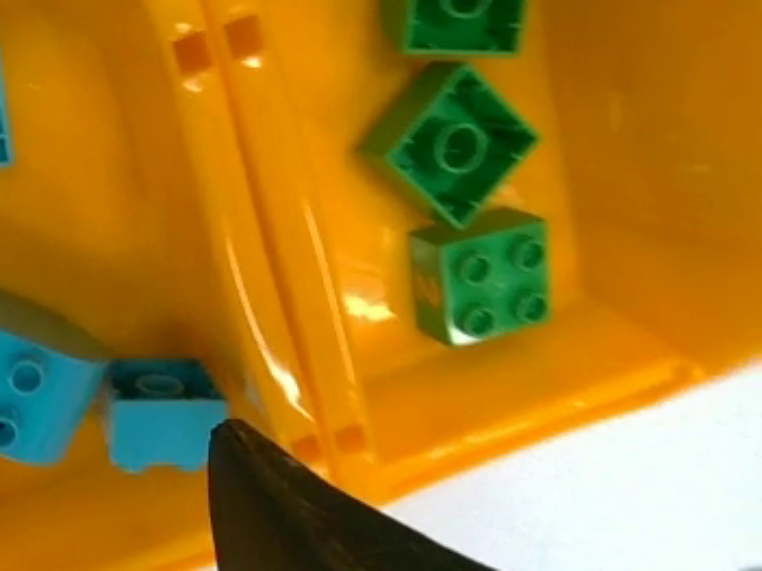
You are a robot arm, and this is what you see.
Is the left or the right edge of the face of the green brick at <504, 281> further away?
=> right
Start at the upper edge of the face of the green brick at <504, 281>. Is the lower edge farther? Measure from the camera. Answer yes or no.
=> yes
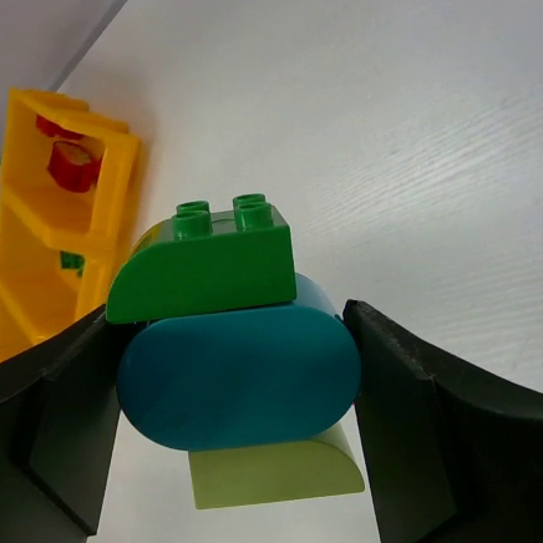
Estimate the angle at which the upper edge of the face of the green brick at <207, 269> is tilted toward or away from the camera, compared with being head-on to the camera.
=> toward by 14 degrees
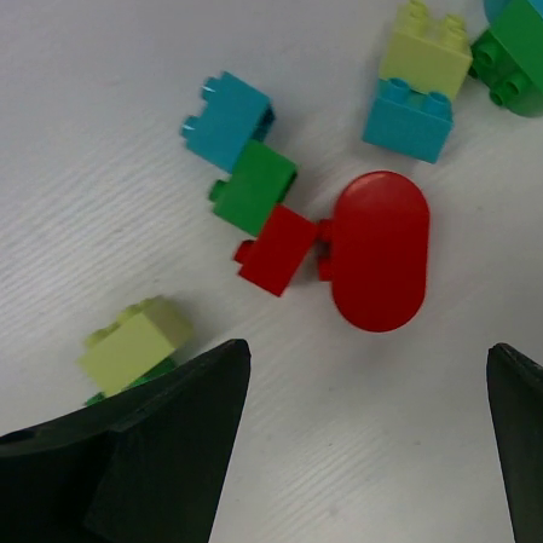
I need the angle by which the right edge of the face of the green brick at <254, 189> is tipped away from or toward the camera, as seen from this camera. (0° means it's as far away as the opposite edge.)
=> toward by 8 degrees
